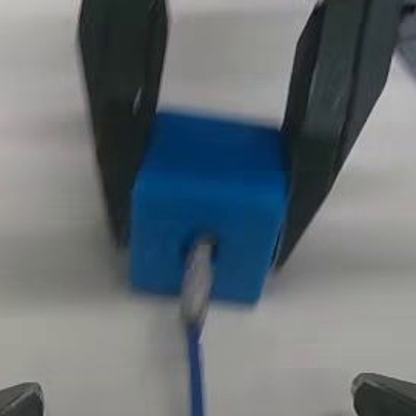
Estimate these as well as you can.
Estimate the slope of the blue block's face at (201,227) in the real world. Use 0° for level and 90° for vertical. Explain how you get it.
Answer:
Normal (right, down, forward): [-0.07, 0.48, -0.87]
Up: [0.07, -0.81, -0.58]
Result: 83°.
